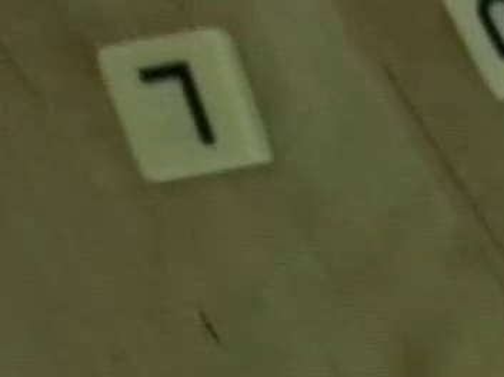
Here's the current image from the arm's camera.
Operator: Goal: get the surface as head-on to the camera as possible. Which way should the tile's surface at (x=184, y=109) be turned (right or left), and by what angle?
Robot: turn it 29 deg right
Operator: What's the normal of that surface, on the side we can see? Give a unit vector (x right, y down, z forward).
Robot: [-0.45, 0.07, -0.89]
